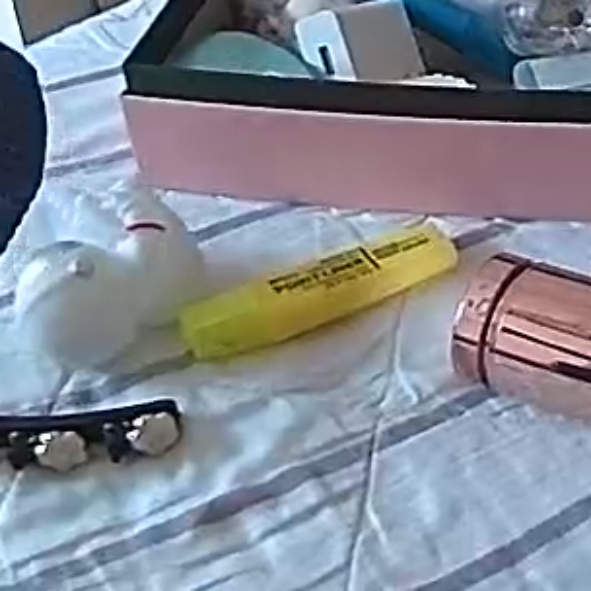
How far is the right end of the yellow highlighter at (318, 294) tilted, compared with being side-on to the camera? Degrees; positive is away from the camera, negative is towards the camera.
17

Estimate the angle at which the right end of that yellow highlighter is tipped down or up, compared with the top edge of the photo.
Up by 21 degrees

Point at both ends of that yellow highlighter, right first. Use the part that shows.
(454, 240) and (182, 343)

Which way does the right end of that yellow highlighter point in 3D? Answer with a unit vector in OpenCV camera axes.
[0.89, -0.36, 0.27]

